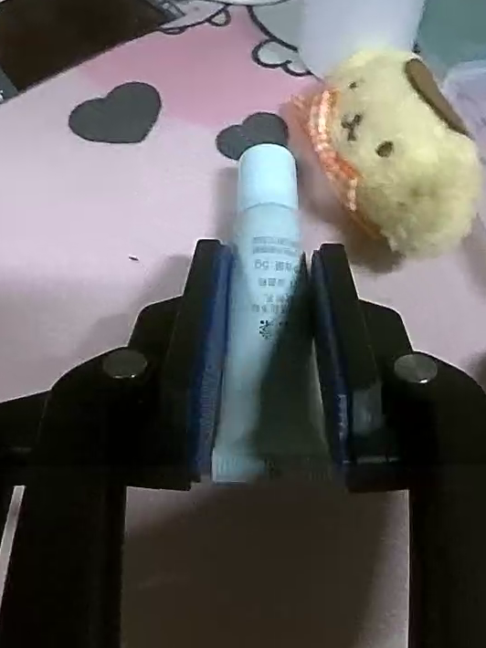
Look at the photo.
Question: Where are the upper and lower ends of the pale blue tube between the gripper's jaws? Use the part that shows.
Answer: <266, 144> and <275, 482>

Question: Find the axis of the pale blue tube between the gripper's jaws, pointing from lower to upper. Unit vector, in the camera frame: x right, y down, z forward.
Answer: (0.00, -0.91, 0.42)

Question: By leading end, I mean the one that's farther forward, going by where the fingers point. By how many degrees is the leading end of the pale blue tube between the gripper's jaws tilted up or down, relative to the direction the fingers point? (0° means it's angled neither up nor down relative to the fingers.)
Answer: up by 29 degrees

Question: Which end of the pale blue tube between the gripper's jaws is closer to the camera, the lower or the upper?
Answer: the lower end

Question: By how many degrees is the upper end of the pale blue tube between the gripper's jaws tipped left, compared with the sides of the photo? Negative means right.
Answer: 2

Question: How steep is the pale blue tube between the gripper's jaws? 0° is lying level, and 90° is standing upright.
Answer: 2 degrees

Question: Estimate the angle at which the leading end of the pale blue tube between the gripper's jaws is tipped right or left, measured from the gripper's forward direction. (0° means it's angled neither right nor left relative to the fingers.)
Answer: 0 degrees

